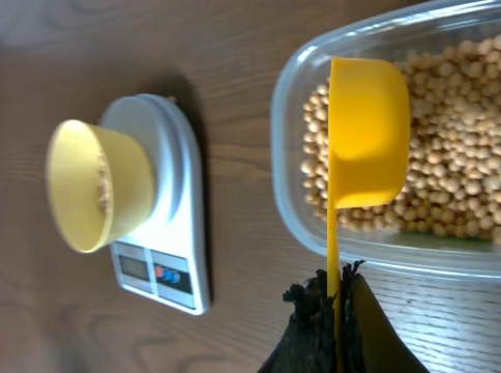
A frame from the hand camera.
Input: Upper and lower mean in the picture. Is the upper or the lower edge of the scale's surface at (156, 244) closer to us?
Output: upper
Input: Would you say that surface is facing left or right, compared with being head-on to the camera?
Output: left
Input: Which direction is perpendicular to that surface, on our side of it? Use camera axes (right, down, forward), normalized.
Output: (-0.69, 0.22, -0.69)
